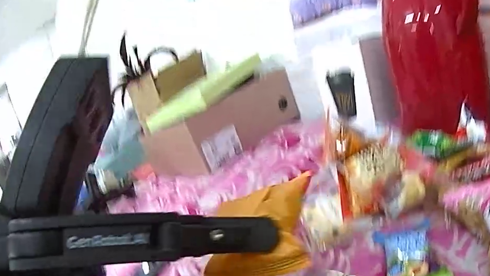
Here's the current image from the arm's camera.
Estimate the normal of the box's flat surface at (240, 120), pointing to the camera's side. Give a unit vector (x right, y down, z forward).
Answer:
(0.58, -0.01, -0.82)
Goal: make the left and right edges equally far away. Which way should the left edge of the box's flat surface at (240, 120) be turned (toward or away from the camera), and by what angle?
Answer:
turn it away from the camera by 34°
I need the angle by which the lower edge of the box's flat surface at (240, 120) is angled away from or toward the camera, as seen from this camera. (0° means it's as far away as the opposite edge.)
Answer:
toward by 4°
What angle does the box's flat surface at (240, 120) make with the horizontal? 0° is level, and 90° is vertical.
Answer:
88°
